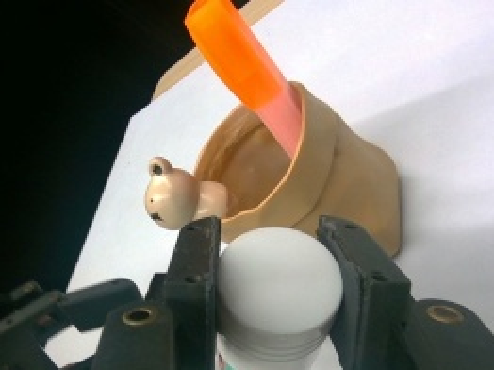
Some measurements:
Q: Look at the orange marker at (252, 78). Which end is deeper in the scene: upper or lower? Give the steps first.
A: Ends: upper (193, 2); lower (306, 147)
Axis, lower to upper (right, down, forward): (-0.61, -0.66, -0.44)
Result: The lower end
